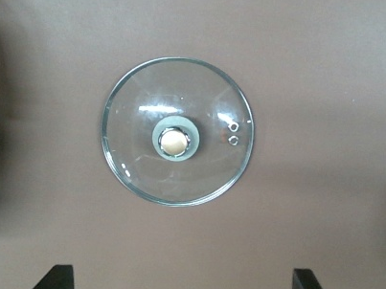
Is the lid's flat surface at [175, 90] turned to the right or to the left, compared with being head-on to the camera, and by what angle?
left by 6°
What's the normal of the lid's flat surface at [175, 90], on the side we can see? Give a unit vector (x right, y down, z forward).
x=-0.06, y=0.24, z=-0.97
